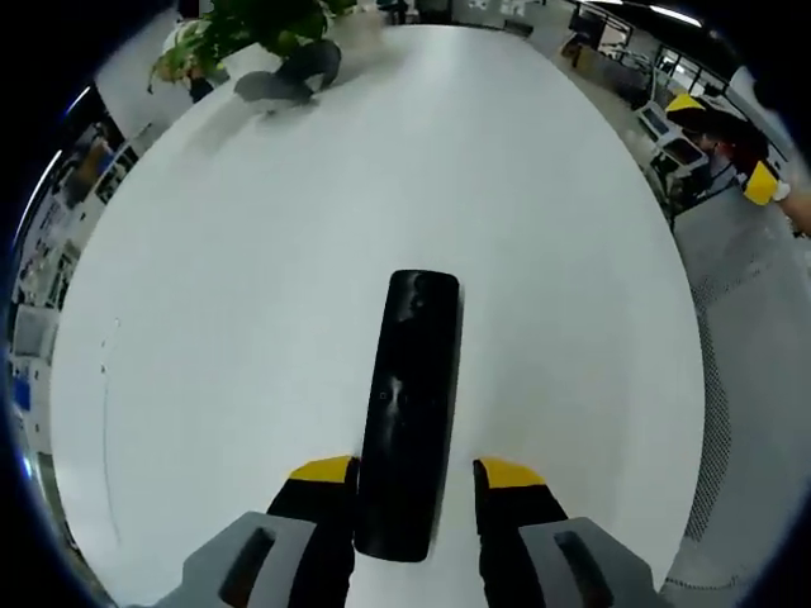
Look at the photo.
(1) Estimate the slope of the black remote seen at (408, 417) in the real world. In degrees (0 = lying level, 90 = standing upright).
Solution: 7 degrees
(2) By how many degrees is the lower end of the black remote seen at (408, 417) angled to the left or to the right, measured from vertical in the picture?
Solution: to the left by 6 degrees
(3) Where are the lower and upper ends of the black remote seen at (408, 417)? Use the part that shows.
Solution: (392, 560) and (425, 270)
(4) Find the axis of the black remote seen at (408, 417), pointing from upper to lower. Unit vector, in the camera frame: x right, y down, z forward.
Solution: [-0.12, 0.86, -0.49]
